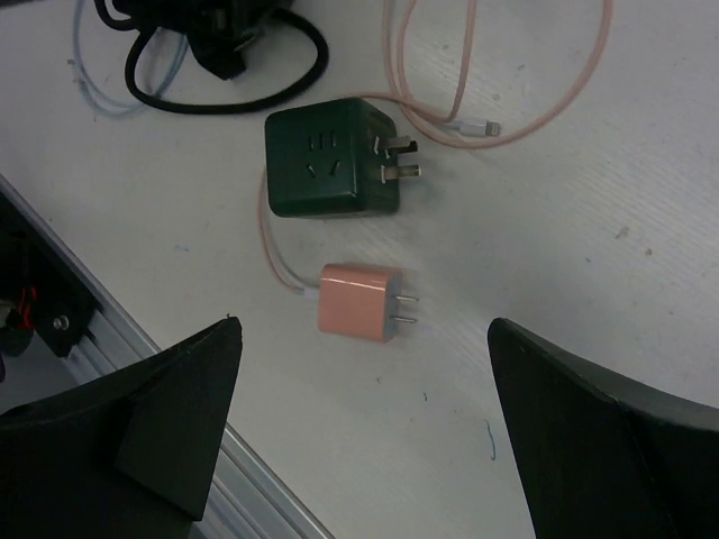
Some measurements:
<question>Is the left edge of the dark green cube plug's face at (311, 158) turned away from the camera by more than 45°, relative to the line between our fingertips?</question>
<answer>no</answer>
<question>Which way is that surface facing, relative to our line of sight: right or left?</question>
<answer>left</answer>
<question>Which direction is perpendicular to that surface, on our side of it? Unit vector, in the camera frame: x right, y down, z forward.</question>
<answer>(-0.40, 0.07, -0.91)</answer>
